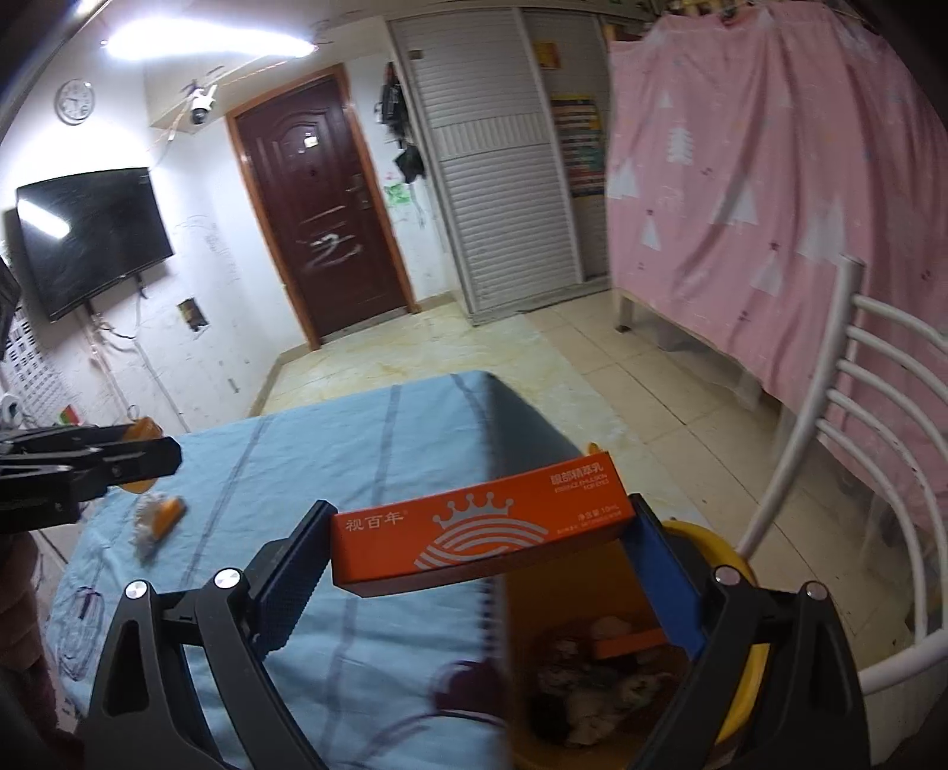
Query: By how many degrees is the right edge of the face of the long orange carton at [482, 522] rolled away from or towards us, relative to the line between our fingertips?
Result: 7° towards.
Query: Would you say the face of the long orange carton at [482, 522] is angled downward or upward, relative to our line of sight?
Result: Up.
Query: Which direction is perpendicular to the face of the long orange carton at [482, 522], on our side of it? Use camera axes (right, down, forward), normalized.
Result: (-0.12, -0.64, -0.76)
